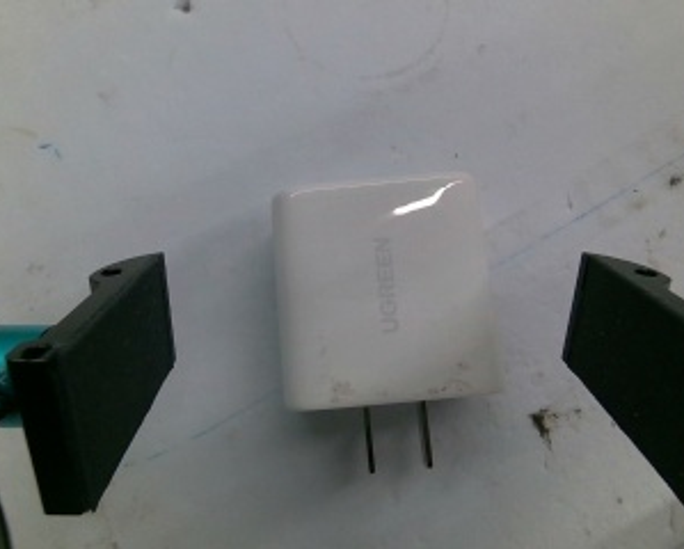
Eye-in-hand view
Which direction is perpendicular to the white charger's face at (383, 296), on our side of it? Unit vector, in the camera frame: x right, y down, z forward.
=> [0.00, -0.17, -0.99]
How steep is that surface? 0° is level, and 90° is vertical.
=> 1 degree.
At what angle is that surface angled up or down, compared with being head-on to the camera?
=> Up by 7 degrees.
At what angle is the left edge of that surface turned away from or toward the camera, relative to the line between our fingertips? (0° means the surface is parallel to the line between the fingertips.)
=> Away by 2 degrees.
